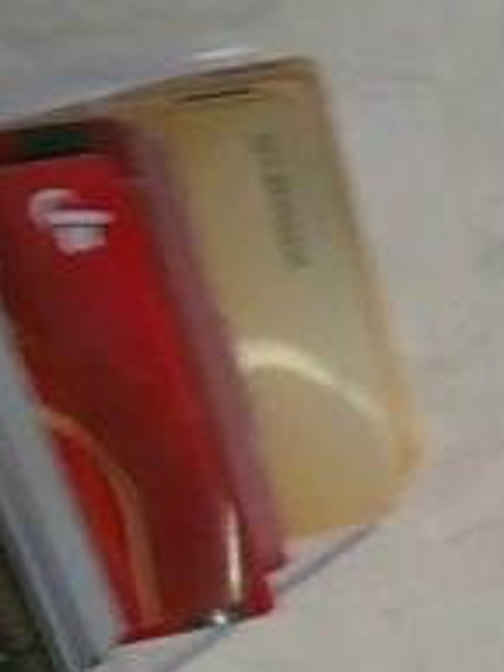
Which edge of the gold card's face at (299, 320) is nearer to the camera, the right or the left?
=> left
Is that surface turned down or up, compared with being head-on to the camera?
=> down
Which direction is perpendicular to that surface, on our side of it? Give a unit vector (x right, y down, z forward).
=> x=0.38, y=0.20, z=-0.90
